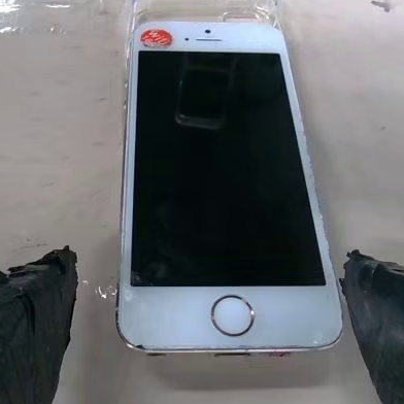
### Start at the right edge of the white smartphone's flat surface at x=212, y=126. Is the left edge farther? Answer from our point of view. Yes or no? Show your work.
Normal (right, down, forward): x=0.12, y=-0.50, z=-0.86
Result: No.

